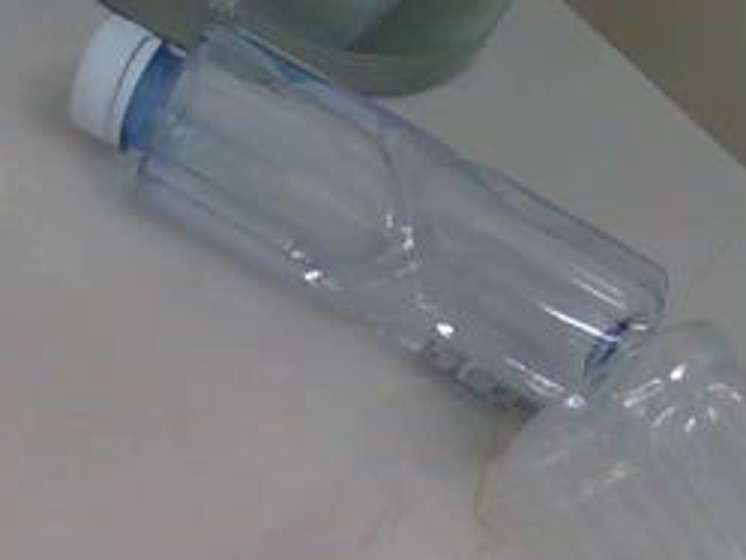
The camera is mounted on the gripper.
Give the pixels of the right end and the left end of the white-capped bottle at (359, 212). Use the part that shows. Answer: (623, 370) and (86, 50)
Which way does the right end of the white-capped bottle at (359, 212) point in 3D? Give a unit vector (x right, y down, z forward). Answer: (0.86, 0.51, -0.02)
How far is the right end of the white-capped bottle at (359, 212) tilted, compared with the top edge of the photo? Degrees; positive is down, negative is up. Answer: 31
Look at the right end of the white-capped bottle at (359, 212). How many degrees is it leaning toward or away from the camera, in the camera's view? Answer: 4° toward the camera
